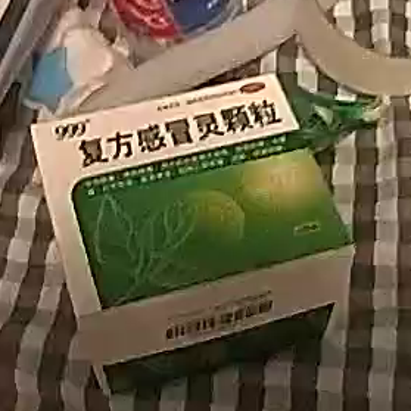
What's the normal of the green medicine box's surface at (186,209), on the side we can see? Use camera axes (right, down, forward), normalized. x=0.00, y=-0.51, z=-0.86
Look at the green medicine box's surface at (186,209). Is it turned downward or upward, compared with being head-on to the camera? up
